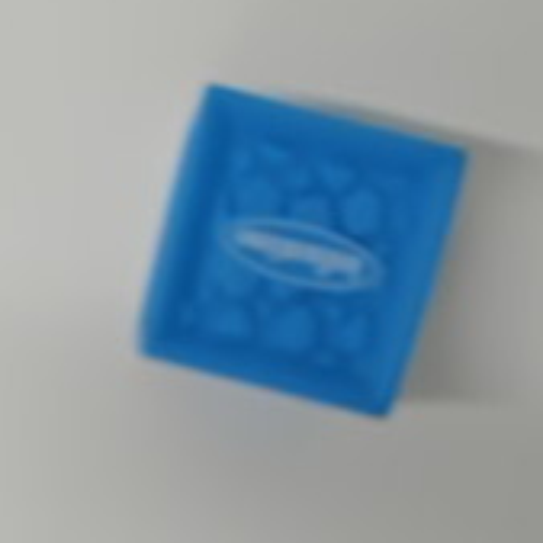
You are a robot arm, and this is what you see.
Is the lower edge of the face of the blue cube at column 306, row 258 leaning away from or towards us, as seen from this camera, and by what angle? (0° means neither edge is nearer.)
1° towards us
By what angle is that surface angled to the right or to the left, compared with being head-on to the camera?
5° to the right
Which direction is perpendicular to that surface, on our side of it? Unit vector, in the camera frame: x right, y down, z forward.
x=0.07, y=-0.01, z=-1.00
